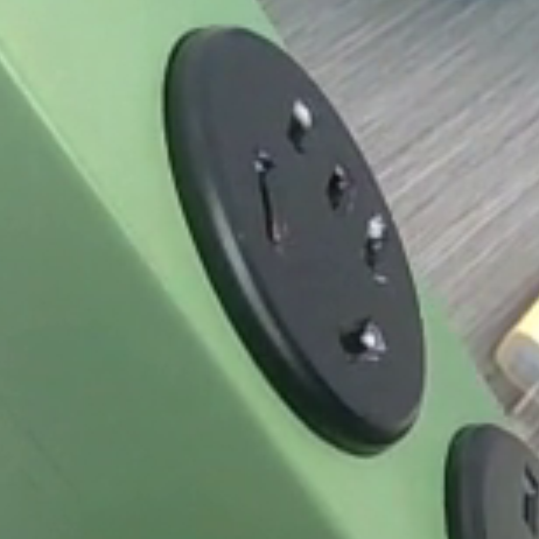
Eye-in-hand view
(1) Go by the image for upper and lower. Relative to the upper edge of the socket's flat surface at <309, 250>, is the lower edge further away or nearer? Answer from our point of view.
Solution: nearer
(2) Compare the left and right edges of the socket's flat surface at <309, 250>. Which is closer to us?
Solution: the left edge
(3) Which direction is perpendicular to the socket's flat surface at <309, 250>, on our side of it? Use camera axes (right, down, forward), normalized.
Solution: x=0.81, y=-0.41, z=-0.42
